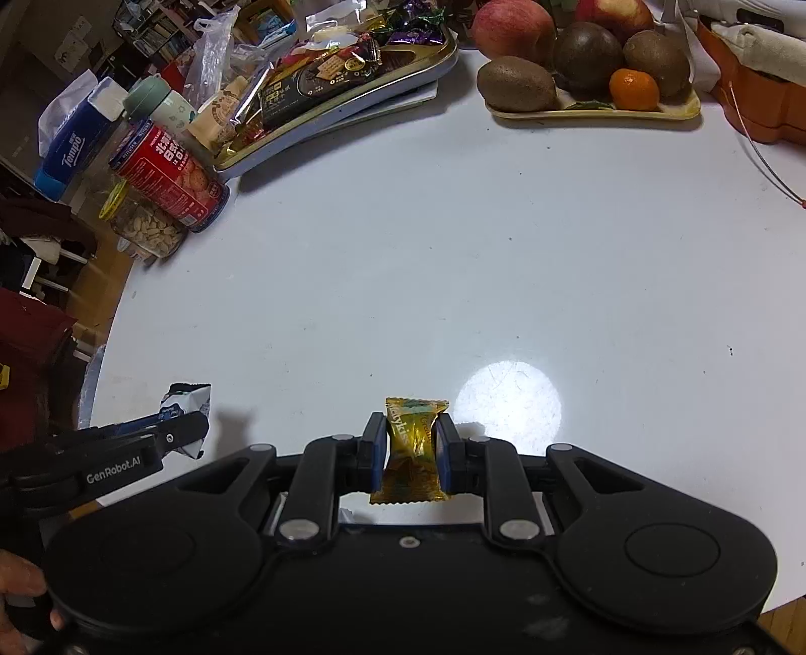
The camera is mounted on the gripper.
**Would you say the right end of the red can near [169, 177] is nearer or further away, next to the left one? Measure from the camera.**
Further away.

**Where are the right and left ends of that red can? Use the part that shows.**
[215, 219] and [126, 135]

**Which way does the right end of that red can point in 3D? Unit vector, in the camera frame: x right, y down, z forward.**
[0.38, 0.43, 0.82]

